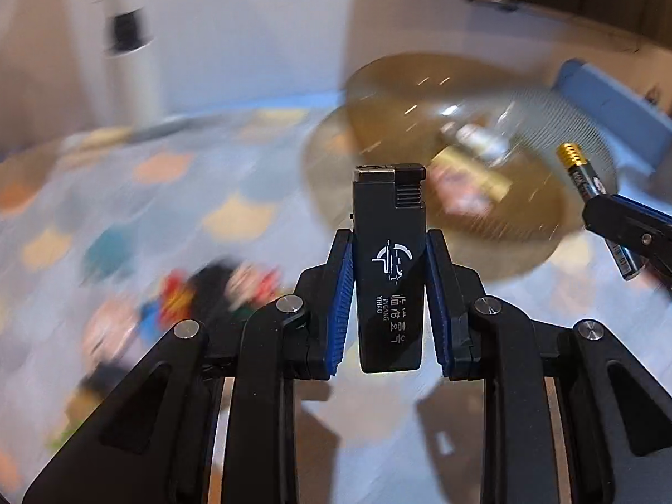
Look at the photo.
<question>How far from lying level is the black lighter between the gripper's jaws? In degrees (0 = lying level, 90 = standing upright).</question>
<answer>42°.</answer>
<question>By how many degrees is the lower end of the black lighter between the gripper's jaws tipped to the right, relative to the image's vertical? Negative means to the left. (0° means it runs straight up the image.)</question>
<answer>0</answer>
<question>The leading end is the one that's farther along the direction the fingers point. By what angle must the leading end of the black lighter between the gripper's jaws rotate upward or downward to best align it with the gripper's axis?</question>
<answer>Turn it downward by 66°.</answer>
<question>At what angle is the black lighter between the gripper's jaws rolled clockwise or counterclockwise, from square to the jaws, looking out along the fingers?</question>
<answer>0°.</answer>
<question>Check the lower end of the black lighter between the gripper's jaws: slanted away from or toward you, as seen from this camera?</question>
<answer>Away from me.</answer>
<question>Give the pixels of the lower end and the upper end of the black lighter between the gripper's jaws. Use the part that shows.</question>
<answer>(389, 373) and (390, 165)</answer>
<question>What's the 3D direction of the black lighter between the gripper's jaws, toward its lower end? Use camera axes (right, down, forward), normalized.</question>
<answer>x=-0.01, y=0.99, z=0.14</answer>
